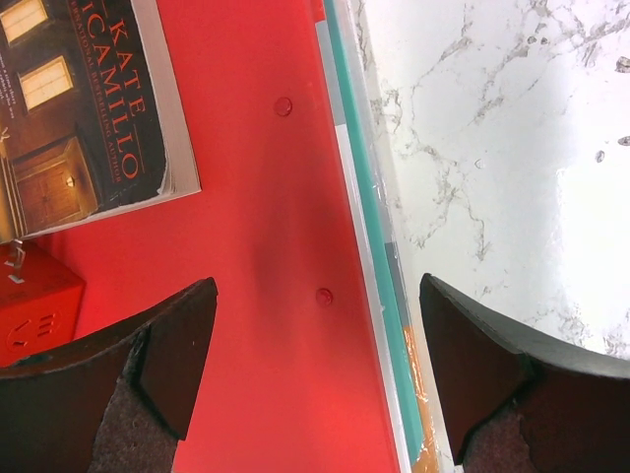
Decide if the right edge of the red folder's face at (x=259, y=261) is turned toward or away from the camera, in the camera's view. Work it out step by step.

Normal (right, down, forward): (-0.42, 0.18, -0.89)
Result: Toward.

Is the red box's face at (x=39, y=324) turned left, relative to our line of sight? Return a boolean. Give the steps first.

Normal (right, down, forward): (0.84, 0.47, -0.26)
Result: False

